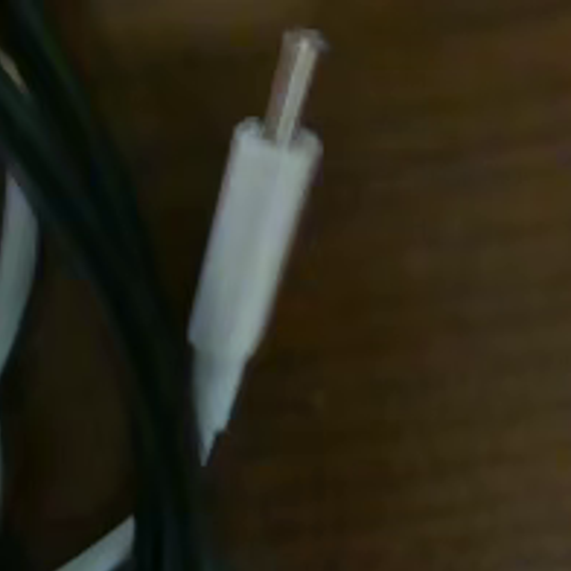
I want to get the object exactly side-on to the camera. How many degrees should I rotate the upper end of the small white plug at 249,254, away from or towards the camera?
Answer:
0°
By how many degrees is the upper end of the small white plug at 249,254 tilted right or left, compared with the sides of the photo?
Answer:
right by 15°
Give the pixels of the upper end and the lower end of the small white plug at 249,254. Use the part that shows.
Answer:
307,30 and 197,453
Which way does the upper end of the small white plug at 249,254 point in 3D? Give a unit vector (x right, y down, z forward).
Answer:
(0.26, -0.97, -0.02)
